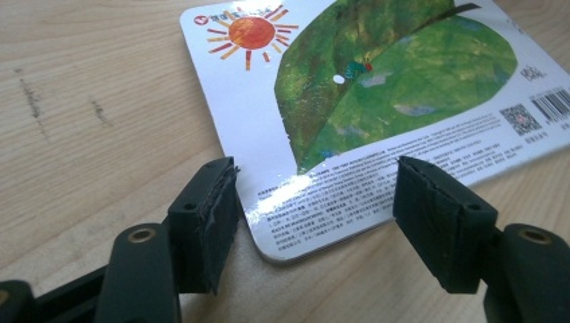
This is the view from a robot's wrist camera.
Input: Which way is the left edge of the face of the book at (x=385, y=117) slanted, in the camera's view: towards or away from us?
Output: Towards
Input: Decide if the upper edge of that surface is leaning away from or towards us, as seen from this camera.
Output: Away
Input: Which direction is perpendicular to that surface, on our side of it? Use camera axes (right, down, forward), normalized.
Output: (0.14, -0.38, -0.91)
